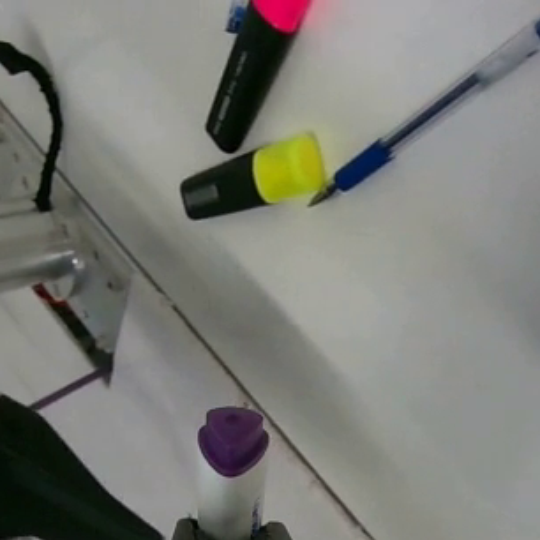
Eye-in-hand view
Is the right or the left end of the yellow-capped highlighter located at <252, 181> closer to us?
the right end
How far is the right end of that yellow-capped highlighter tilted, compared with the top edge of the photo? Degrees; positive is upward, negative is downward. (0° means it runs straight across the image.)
19
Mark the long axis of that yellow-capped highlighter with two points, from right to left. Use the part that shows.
<322, 157> and <184, 204>
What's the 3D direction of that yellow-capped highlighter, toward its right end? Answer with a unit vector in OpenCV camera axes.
[0.64, -0.11, -0.76]
